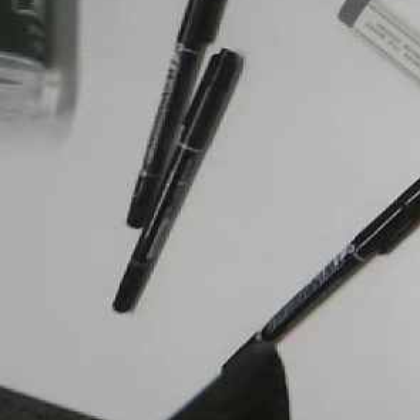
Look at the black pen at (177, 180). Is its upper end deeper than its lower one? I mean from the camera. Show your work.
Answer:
Ends: upper (230, 51); lower (121, 312)
Axis, lower to upper (right, down, forward): (0.37, -0.90, -0.23)
Result: no
